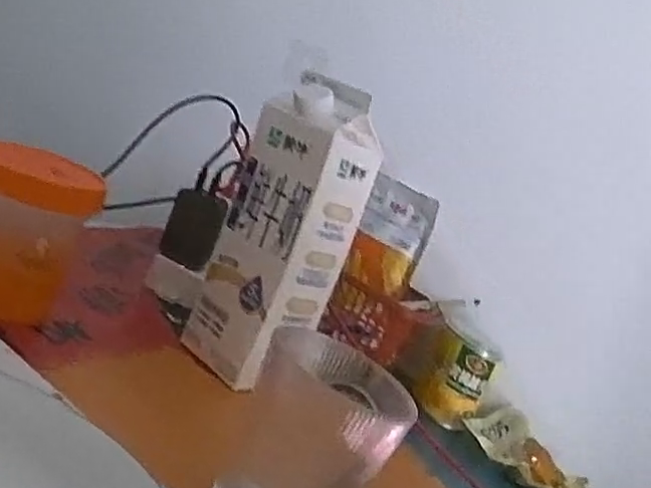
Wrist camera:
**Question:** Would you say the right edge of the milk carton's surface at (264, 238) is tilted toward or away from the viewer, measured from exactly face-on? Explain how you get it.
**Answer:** Normal (right, down, forward): x=-0.54, y=-0.10, z=-0.84
Result: Toward

